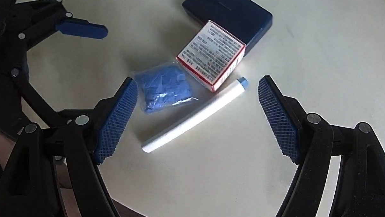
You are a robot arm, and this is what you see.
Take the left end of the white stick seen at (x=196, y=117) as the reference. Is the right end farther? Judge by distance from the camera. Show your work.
Ends: right (x=247, y=80); left (x=142, y=149)
Axis, left to right (right, down, forward): (0.81, -0.56, -0.17)
Result: No
